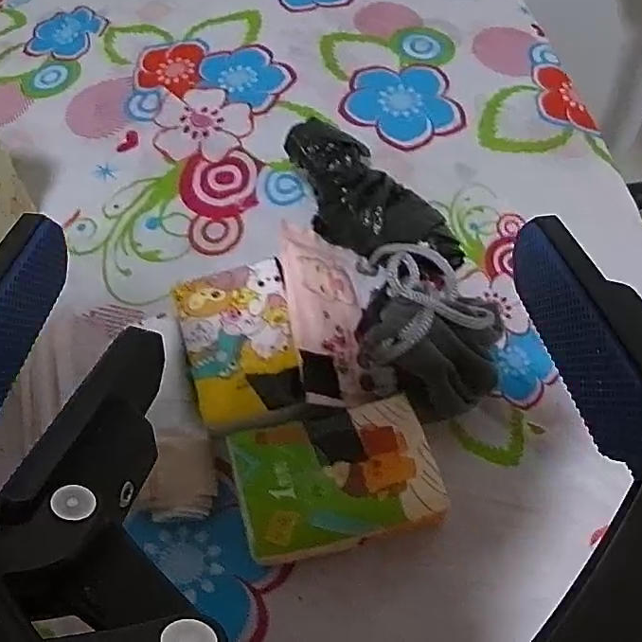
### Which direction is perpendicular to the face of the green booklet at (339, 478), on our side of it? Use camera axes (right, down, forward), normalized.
(-0.02, -0.54, -0.84)

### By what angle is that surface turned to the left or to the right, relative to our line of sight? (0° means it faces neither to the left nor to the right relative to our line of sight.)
0°

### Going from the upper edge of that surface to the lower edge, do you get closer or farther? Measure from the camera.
closer

